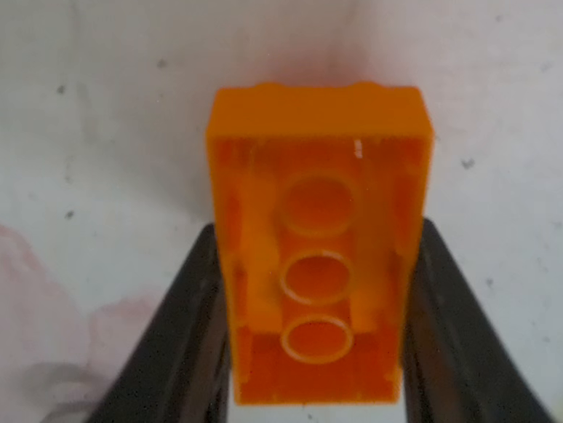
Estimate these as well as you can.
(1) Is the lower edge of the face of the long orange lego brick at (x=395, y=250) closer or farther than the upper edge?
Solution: farther
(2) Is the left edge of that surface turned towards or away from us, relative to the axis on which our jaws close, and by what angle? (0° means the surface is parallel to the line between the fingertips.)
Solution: 1 deg away
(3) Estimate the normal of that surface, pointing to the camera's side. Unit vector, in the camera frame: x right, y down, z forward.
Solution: x=-0.07, y=0.71, z=-0.70
